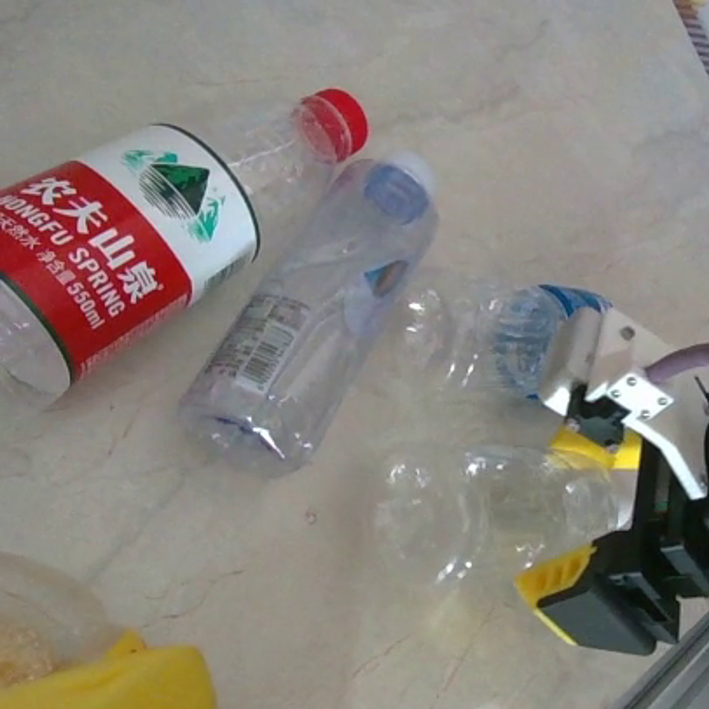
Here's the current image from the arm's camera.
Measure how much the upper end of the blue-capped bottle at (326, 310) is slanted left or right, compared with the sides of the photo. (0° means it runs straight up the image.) 31° right
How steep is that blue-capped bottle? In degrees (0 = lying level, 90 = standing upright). 4°
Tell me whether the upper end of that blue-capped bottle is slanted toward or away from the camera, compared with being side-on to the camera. Away
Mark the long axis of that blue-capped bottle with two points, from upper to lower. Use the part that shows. (417, 157) and (235, 464)
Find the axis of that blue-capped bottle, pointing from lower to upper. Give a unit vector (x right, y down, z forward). [0.37, -0.71, 0.60]
